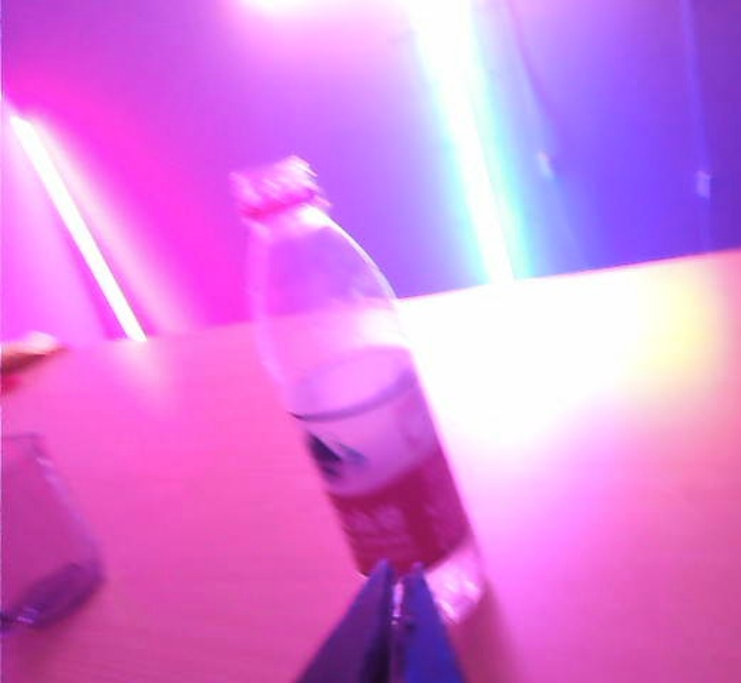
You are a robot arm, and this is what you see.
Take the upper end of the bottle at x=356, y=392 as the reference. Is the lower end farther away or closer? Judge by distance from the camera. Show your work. Ends: lower x=453, y=622; upper x=259, y=165
Axis, upper to lower (right, down, forward): (0.36, 0.90, 0.25)
Result: farther away
